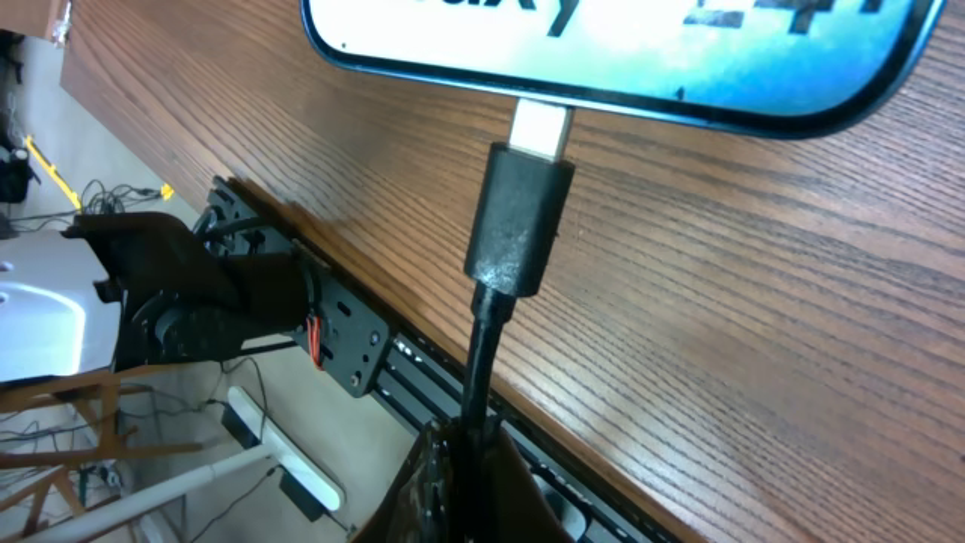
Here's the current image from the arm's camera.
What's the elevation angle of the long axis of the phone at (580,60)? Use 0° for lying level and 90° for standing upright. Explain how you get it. Ends: left (304,37); right (907,90)
Axis, right to left (right, down, forward): (-0.89, -0.25, 0.38)
Up: (-0.50, 0.07, -0.86)
Result: 5°
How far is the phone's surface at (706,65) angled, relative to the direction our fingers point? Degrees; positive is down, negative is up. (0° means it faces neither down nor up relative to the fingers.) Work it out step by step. Normal (right, down, forward): (-0.48, 0.25, -0.84)
Fingers: (0.00, -0.42, 0.91)
Result: -8
